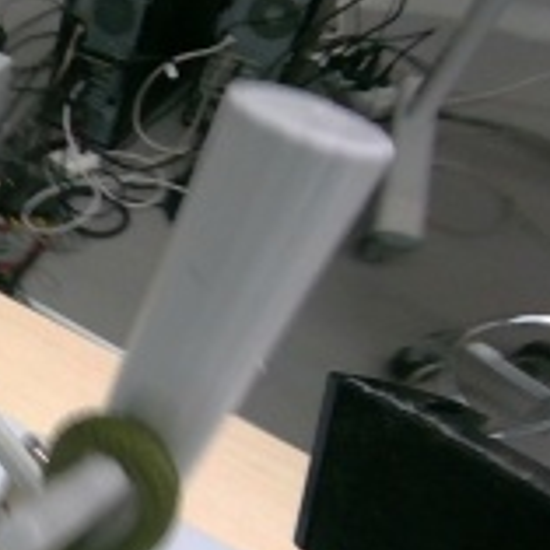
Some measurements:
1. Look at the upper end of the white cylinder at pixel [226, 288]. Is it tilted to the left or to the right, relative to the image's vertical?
right
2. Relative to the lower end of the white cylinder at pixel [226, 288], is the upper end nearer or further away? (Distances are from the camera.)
nearer
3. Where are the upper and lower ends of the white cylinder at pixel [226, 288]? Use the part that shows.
[318, 96] and [144, 457]
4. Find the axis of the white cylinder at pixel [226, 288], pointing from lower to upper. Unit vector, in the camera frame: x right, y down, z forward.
[0.34, -0.74, -0.58]
